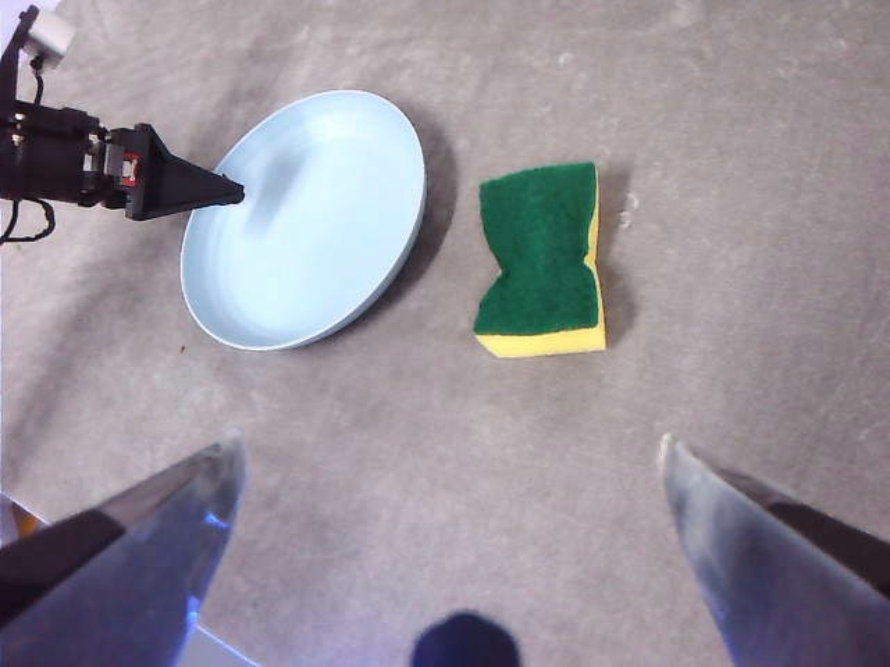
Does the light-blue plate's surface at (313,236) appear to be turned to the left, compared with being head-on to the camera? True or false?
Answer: true
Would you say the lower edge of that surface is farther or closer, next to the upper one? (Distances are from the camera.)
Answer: closer
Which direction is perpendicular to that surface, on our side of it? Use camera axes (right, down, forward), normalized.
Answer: x=-0.43, y=-0.33, z=-0.84
